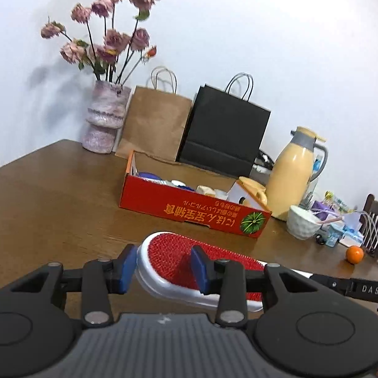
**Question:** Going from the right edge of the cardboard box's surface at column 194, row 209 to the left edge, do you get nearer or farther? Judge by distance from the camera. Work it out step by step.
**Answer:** Normal (right, down, forward): x=0.17, y=0.41, z=-0.90
Result: nearer

